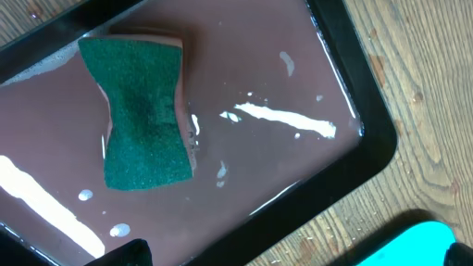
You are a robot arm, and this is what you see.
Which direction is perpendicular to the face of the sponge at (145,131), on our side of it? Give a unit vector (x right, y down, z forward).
[0.28, 0.24, -0.93]
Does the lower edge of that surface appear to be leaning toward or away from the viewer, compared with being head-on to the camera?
away from the viewer
